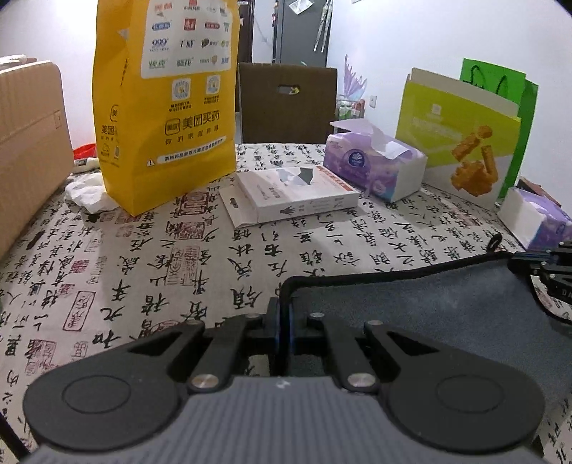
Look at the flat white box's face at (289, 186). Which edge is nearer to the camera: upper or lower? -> Lower.
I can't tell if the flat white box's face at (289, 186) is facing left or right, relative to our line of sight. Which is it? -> Right.
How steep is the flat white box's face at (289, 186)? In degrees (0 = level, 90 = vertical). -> 1 degree.
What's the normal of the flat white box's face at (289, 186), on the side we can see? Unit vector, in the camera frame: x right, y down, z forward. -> x=0.07, y=-0.80, z=-0.59
